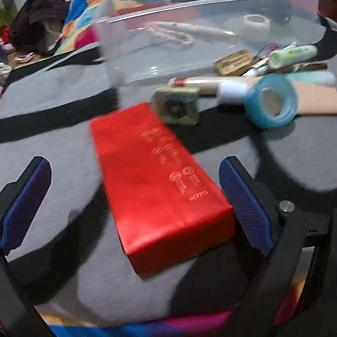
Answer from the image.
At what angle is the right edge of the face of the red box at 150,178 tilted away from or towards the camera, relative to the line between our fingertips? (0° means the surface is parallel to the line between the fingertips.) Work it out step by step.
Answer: Normal (right, down, forward): x=-0.15, y=-0.66, z=-0.74
Line between the fingertips: x=0.99, y=-0.02, z=0.16
Result: Towards by 14°
